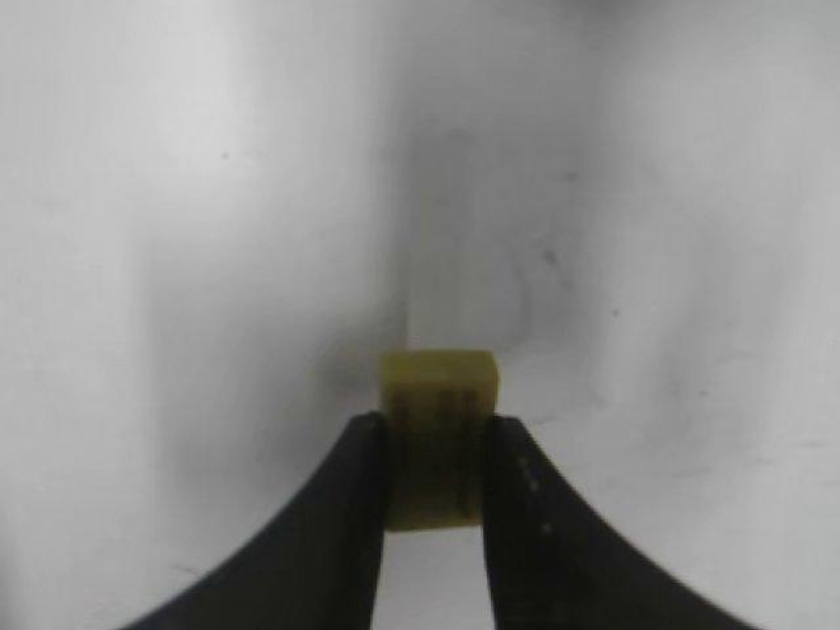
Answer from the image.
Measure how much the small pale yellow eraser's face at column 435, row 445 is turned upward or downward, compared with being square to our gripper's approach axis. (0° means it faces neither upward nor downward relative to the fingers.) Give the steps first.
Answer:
Normal (right, down, forward): (0.11, 0.36, -0.93)
Fingers: (0.01, -0.39, 0.92)
Result: 2 deg upward
